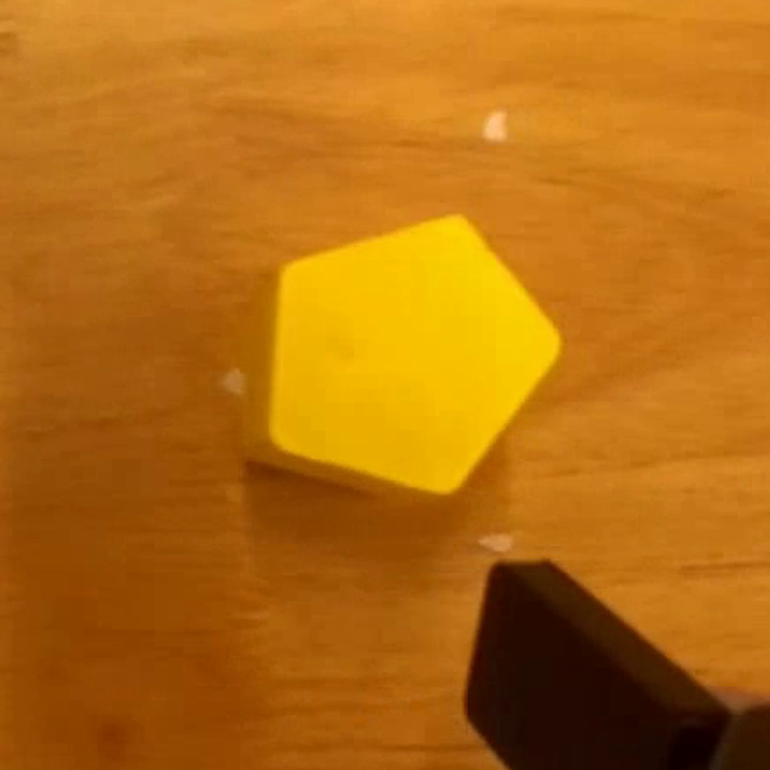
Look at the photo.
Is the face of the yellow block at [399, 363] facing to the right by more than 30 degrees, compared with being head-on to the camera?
No.

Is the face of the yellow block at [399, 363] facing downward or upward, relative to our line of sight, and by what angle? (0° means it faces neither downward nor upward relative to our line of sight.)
5 degrees upward.

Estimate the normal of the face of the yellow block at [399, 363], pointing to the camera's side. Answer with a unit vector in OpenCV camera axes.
(0.23, -0.06, -0.97)

